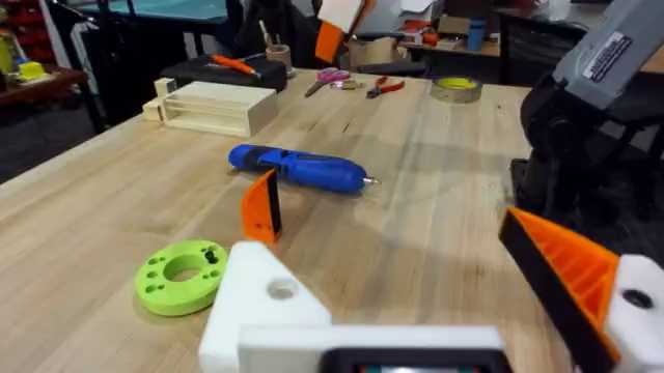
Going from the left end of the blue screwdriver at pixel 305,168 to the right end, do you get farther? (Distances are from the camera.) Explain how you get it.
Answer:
Ends: right 378,184; left 229,151
Axis, left to right (right, down, forward): x=0.90, y=0.21, z=-0.38
Result: no
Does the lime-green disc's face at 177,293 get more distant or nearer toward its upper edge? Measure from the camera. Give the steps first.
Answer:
Normal (right, down, forward): x=-0.01, y=-0.84, z=-0.54
Result: more distant
